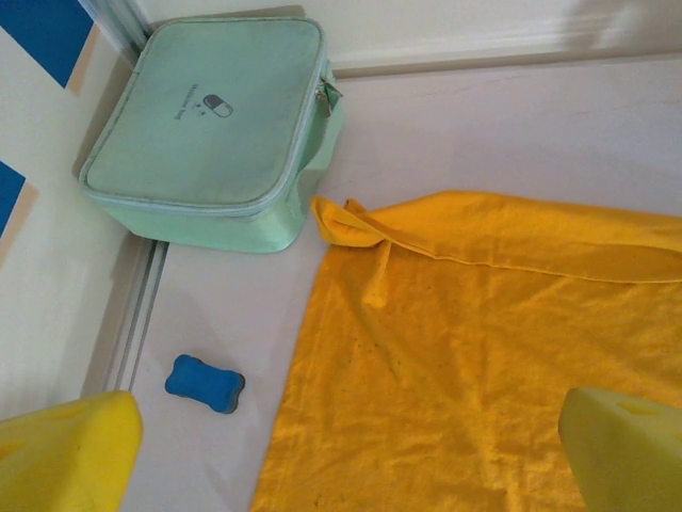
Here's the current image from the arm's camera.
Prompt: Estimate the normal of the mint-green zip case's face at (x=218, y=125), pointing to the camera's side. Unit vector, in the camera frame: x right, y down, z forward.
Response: x=-0.15, y=-0.41, z=-0.90

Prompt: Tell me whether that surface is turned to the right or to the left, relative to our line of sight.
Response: Left.

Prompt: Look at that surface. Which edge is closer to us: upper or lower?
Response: Lower.

